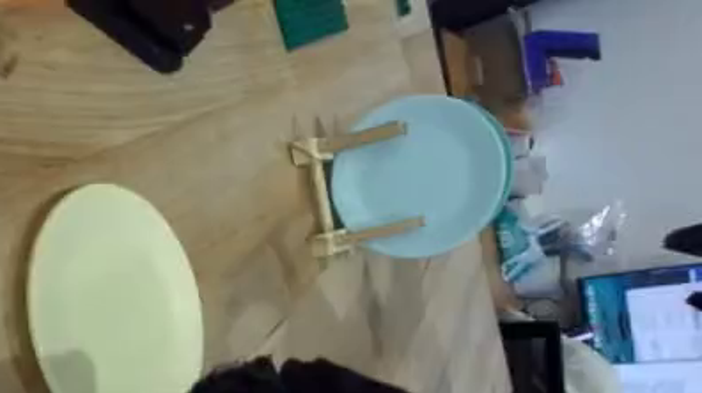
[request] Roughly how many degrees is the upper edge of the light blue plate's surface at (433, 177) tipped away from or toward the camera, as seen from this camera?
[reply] Away by 2 deg.
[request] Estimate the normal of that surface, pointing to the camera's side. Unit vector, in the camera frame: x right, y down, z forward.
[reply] (-0.17, -0.02, -0.99)
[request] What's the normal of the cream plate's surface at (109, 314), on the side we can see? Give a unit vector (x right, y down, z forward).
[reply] (0.93, -0.19, -0.31)
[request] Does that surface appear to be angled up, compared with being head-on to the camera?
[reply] Yes.
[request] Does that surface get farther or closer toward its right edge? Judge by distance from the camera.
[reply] Farther.
